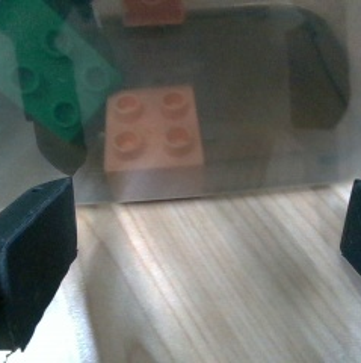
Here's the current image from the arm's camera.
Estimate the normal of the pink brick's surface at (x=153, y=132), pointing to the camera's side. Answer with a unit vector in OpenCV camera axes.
[0.08, 0.84, -0.53]

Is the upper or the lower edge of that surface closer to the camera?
The upper edge

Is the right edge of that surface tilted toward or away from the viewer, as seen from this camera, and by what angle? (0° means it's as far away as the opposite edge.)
Away from the viewer by 3 degrees

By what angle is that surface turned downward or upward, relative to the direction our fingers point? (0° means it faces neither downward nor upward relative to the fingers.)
Downward by 40 degrees

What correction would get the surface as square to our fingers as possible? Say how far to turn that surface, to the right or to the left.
Turn it to the left by 5 degrees

